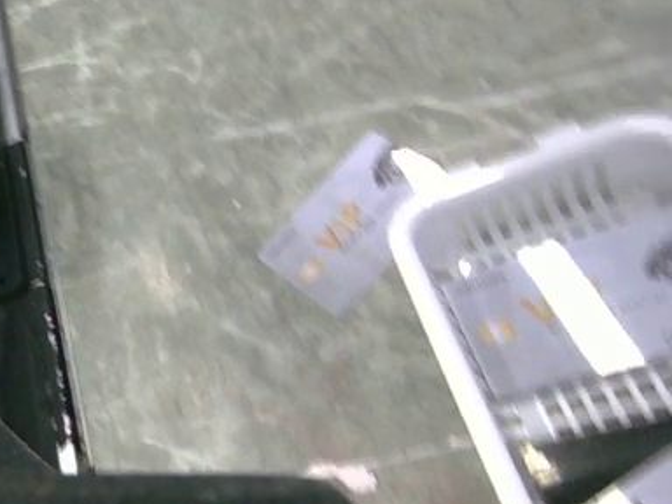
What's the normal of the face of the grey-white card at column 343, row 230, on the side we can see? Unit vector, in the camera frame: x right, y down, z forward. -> x=-0.24, y=-0.34, z=-0.91
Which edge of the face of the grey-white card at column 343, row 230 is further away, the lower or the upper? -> The upper edge
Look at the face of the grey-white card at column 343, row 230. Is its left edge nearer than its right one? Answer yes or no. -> No
